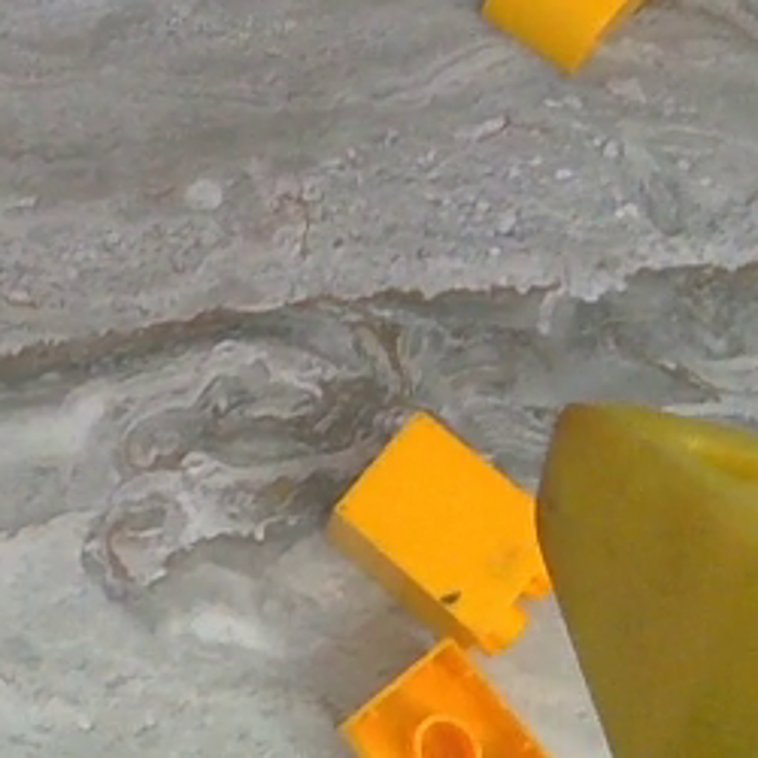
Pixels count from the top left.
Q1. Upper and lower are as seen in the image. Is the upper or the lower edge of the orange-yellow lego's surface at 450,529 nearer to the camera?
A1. Lower

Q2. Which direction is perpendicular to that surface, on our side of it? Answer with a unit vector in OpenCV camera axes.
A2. x=0.10, y=-0.29, z=-0.95

